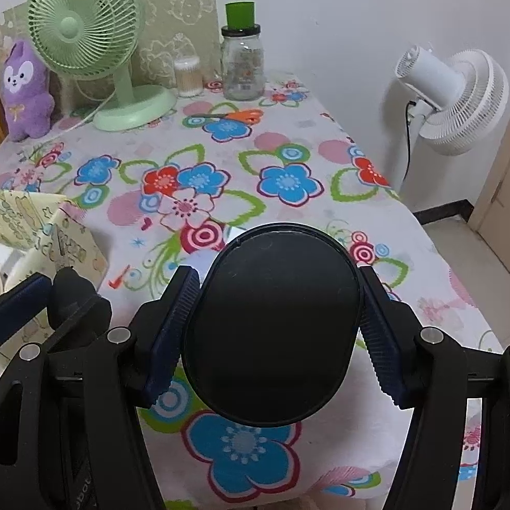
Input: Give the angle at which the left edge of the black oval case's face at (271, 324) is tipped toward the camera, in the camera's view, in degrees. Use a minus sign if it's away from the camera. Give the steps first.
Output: Normal (right, down, forward): [-0.10, -0.42, -0.90]
Result: -3
